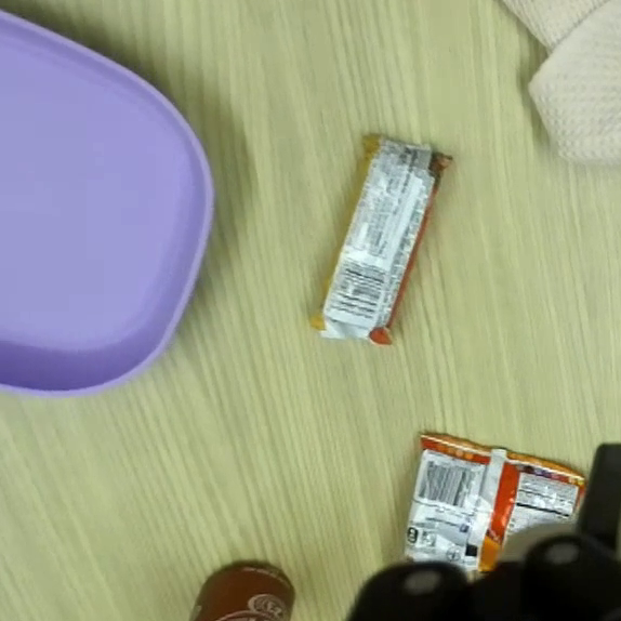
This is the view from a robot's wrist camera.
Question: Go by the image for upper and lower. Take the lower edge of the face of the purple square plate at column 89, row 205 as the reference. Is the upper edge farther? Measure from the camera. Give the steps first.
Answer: Normal (right, down, forward): (-0.12, 0.32, -0.94)
Result: nope

